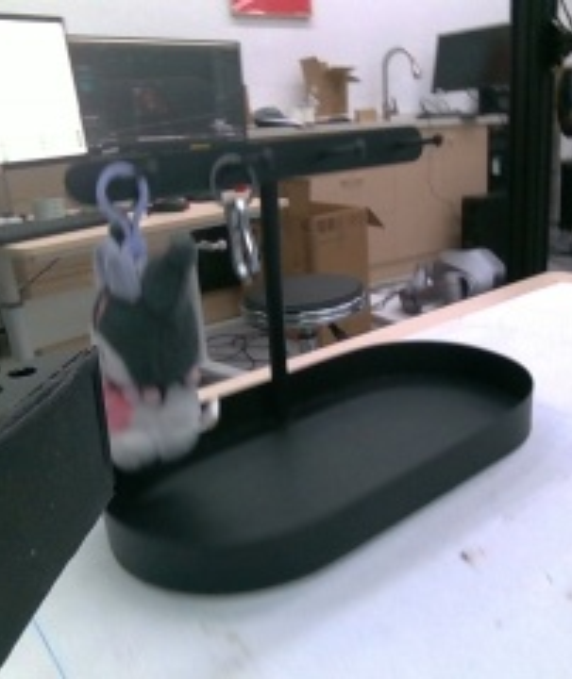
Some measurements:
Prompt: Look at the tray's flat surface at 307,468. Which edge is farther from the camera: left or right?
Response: left

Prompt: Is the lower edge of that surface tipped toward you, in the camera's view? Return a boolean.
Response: true

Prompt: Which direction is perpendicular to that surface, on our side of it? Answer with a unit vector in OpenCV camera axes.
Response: (-0.08, -0.94, -0.34)

